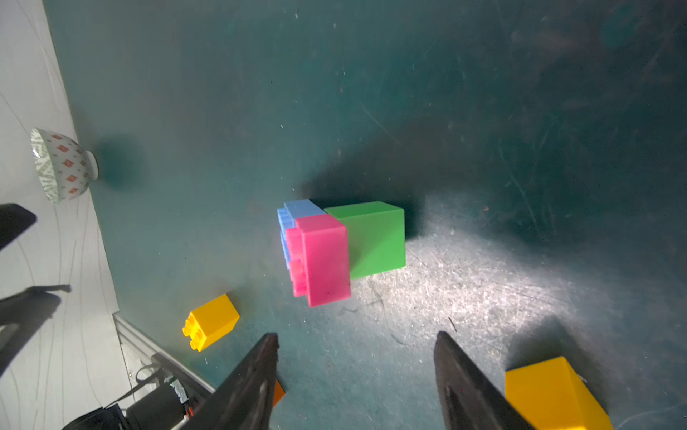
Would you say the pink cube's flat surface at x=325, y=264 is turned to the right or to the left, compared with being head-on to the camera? to the right
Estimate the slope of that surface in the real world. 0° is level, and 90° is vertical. 47°
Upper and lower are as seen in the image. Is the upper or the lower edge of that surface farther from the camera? the lower edge
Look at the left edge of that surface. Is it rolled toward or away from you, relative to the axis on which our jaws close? toward me
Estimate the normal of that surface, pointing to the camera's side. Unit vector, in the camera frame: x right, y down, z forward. (0.26, 0.22, -0.94)
